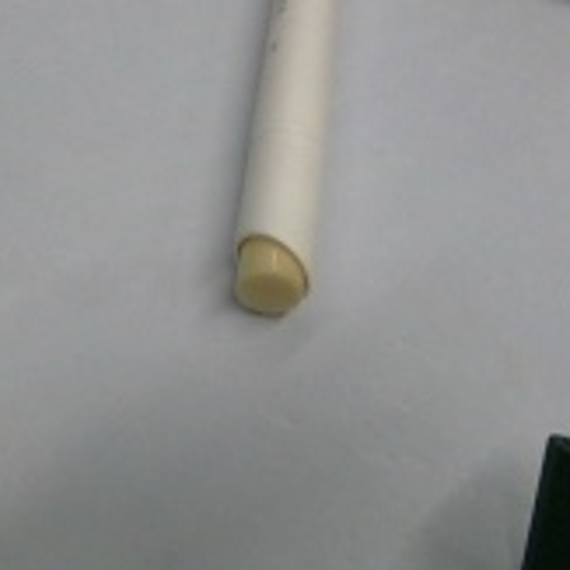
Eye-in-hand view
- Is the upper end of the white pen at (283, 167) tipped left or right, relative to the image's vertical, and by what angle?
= 7° right
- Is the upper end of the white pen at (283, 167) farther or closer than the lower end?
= Farther
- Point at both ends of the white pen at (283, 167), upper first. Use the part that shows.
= (303, 0) and (265, 316)
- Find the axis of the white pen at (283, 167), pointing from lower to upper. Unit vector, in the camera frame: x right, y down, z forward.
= [0.07, -0.78, 0.62]
